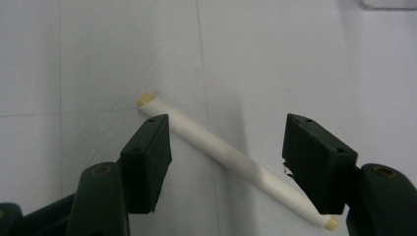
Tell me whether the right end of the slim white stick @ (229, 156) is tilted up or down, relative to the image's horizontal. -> Down.
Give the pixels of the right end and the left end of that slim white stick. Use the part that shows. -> (335, 228) and (141, 96)
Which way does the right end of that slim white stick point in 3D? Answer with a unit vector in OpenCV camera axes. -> [0.82, 0.57, 0.02]
